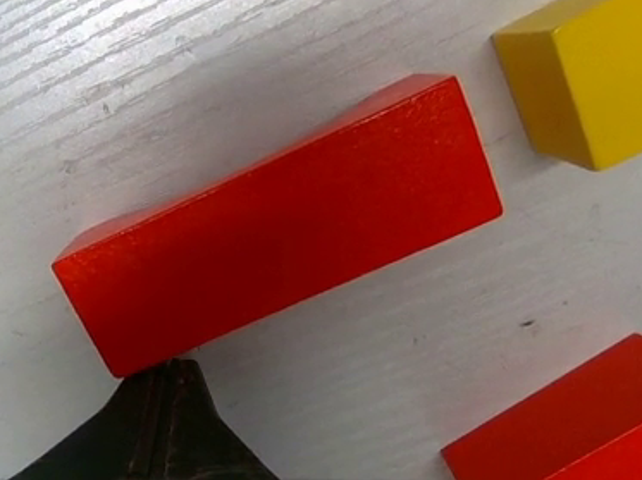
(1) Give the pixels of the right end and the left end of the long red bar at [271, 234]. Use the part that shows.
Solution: [482, 140] and [77, 321]
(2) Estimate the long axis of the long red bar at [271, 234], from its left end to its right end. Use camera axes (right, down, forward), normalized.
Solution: (0.92, -0.40, 0.02)
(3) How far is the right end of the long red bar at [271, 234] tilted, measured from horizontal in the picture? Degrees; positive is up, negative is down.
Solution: 24
